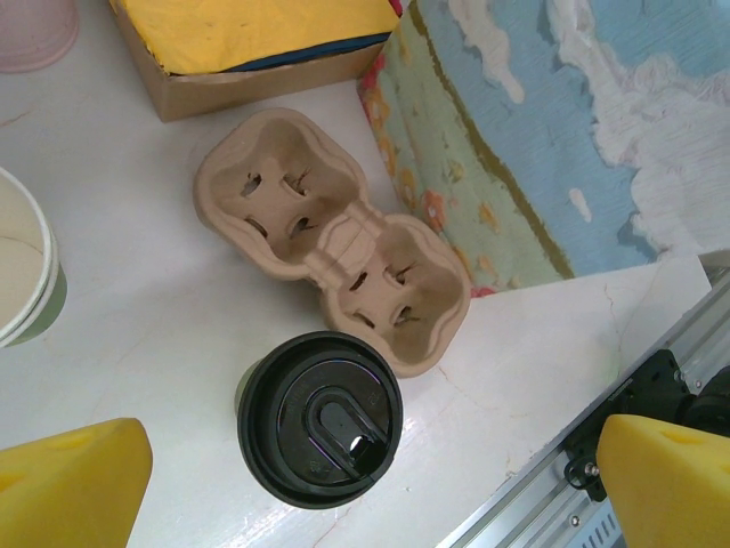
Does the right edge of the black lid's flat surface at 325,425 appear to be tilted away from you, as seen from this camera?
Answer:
Yes.
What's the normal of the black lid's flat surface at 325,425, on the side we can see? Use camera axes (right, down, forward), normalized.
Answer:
[0.43, -0.19, -0.88]
